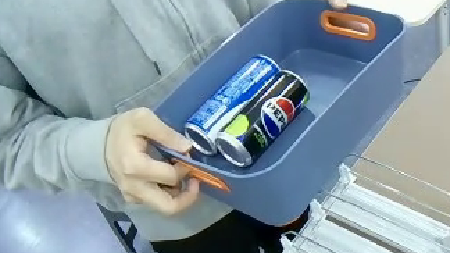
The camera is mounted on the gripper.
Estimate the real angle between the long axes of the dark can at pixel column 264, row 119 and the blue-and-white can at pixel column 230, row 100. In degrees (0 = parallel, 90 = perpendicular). 3°
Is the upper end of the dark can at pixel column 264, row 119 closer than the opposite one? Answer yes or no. No
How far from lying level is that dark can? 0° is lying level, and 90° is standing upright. 2°
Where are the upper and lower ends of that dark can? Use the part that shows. column 303, row 81 and column 226, row 159
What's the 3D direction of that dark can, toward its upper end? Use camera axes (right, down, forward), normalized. (0.64, -0.65, 0.41)
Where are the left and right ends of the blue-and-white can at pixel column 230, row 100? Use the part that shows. column 188, row 141 and column 272, row 60
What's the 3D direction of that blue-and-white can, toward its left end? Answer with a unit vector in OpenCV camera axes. (-0.65, 0.67, -0.36)
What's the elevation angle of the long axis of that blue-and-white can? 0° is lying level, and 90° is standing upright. 0°
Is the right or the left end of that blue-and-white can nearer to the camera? The left end
